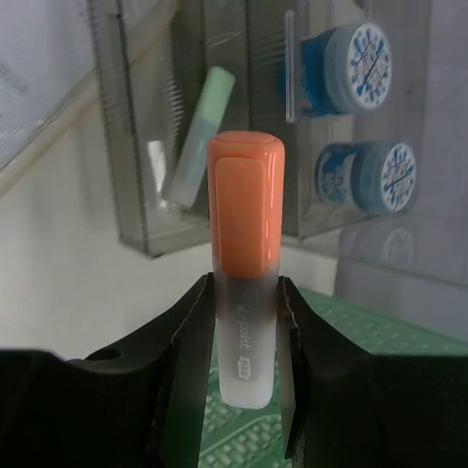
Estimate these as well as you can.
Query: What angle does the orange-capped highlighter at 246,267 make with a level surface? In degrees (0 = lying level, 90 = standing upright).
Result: 9 deg
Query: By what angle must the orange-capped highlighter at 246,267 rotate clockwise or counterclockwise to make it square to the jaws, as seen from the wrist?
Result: turn it counterclockwise by 1 deg
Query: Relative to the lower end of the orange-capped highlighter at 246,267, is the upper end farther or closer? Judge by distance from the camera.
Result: closer
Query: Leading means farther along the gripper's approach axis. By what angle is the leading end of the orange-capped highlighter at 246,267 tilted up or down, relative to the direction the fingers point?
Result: up by 64 deg
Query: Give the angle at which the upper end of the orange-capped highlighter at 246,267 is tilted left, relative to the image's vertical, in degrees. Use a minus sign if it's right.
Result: 0
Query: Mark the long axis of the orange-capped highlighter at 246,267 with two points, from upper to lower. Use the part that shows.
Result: 247,132 and 245,408
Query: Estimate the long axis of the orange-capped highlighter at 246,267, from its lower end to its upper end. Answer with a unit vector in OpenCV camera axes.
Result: x=-0.01, y=-0.91, z=-0.41
